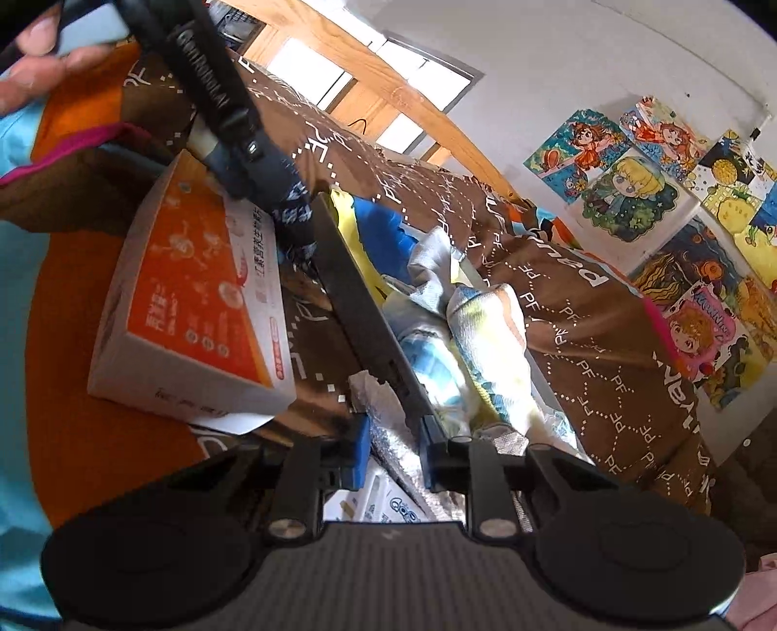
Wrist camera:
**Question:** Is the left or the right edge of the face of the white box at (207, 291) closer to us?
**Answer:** The left edge.

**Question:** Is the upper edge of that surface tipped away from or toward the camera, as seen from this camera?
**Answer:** Away from the camera.

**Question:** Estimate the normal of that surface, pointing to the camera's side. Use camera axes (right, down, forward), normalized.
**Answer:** x=0.81, y=-0.51, z=-0.29

